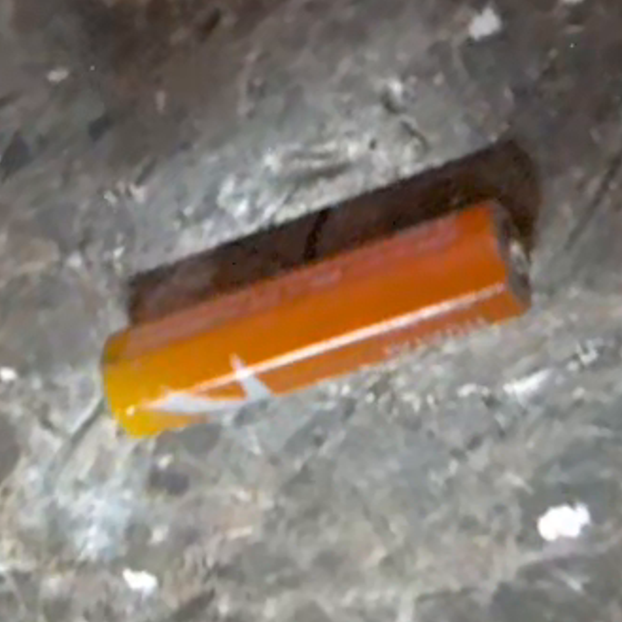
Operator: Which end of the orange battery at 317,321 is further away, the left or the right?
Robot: The left end.
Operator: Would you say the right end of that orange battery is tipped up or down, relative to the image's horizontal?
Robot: Up.
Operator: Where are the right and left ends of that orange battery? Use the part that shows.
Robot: 523,249 and 105,396
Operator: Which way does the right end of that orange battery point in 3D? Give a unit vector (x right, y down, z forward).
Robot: [0.90, -0.29, -0.32]
